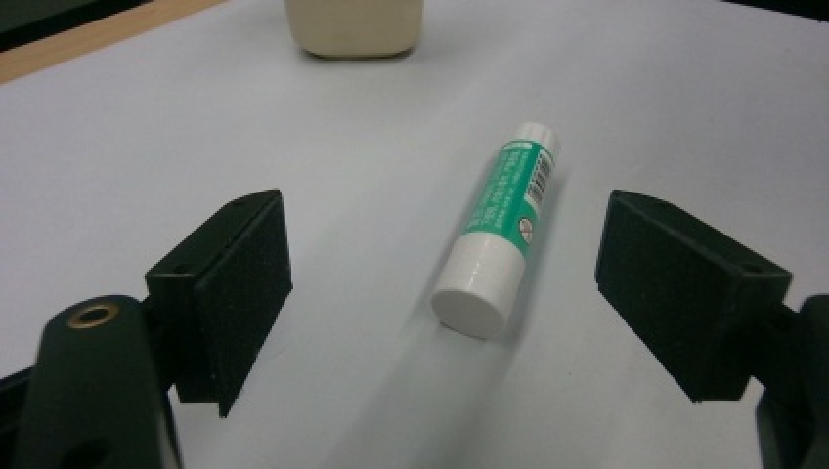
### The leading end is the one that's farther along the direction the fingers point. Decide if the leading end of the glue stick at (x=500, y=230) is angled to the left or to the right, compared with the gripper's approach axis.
right

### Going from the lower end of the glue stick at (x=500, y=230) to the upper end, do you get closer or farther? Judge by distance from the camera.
farther

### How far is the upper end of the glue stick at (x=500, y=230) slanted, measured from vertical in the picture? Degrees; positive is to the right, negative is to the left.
21

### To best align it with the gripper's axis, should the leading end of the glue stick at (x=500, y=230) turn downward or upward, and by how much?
turn it 34° down

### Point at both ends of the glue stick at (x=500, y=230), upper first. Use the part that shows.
(x=540, y=124) and (x=461, y=332)

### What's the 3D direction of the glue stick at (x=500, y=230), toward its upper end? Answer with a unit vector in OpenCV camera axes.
x=0.39, y=-0.73, z=0.57

